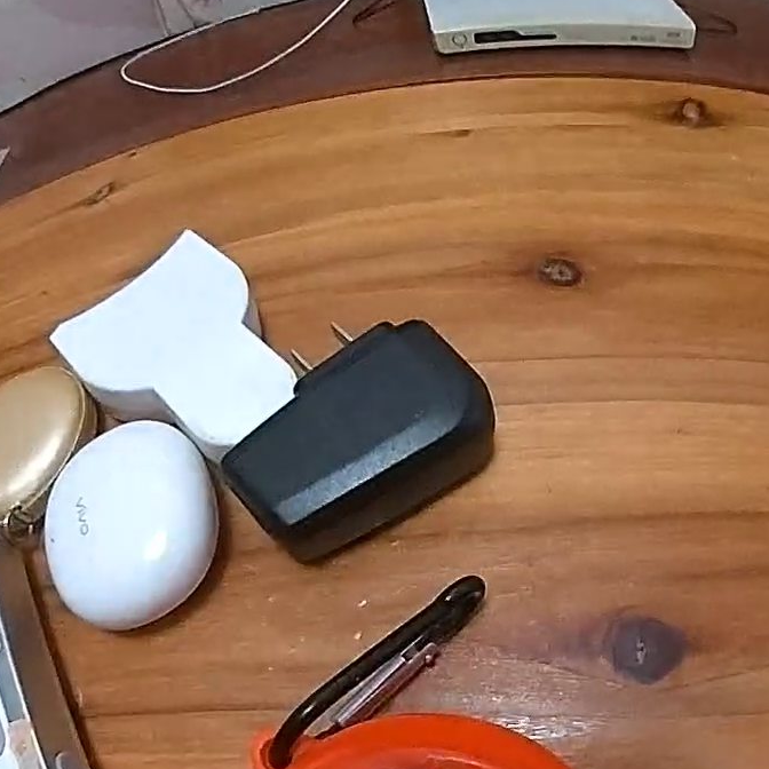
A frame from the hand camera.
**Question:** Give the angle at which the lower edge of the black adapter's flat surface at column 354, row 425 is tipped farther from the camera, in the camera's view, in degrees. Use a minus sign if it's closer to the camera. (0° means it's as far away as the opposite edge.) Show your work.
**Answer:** Normal (right, down, forward): [-0.17, -0.53, -0.83]
Result: -29

